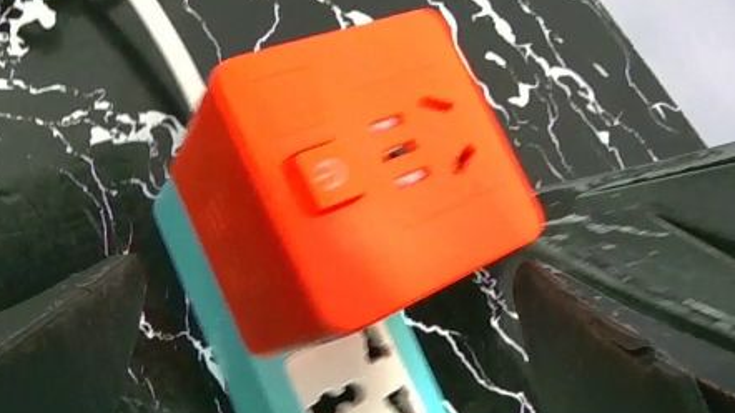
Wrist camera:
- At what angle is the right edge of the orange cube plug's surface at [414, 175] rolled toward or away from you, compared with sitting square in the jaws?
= 20° away
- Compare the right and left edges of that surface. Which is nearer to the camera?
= left
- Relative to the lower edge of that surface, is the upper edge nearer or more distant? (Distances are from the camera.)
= more distant
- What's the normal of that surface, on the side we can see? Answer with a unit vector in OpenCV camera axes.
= x=0.40, y=-0.26, z=-0.88
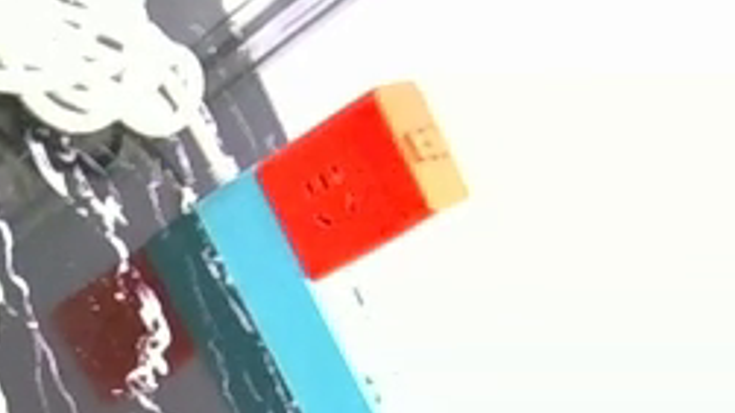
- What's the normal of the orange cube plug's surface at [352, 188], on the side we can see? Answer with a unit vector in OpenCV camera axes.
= x=-0.34, y=0.05, z=-0.94
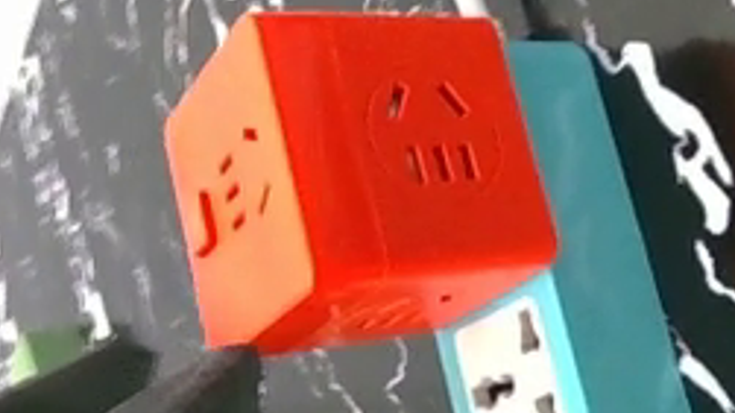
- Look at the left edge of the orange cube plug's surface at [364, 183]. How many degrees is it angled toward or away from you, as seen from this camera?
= 25° toward
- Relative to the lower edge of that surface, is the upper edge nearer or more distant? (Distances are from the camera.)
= more distant
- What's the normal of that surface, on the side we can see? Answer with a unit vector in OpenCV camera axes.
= x=0.40, y=-0.32, z=-0.86
